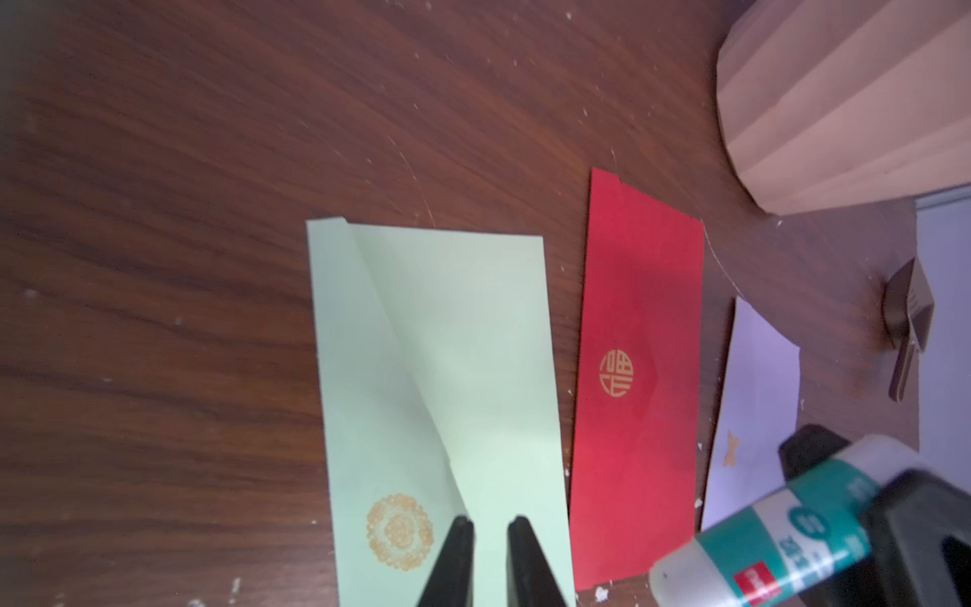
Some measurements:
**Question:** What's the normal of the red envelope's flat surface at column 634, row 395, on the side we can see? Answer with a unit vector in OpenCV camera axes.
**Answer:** [0.47, -0.09, -0.88]

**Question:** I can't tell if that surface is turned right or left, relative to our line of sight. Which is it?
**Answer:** Right.

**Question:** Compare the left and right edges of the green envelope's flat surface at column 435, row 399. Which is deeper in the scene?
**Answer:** The right edge.

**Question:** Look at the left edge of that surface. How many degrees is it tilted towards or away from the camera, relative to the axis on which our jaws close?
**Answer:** 28 degrees towards the camera.

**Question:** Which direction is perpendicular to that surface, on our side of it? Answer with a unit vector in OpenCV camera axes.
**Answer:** [0.47, -0.10, -0.88]

